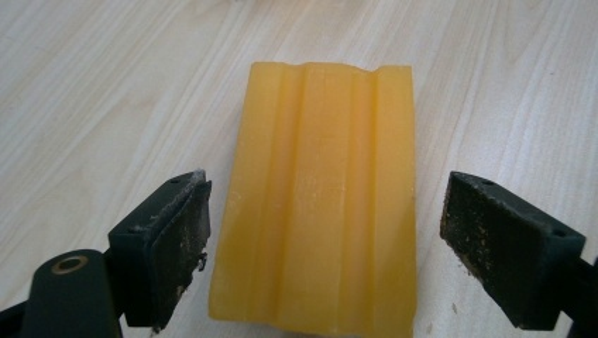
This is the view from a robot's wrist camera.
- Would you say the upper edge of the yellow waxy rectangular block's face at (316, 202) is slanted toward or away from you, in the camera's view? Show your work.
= Normal (right, down, forward): x=-0.08, y=-0.33, z=-0.94
Result: away
